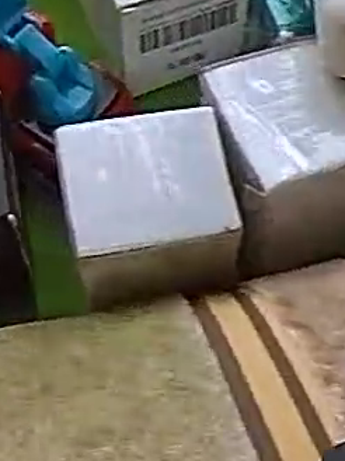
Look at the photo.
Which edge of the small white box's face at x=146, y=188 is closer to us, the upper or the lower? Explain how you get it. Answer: Normal (right, down, forward): x=0.00, y=-0.43, z=-0.90
Result: lower
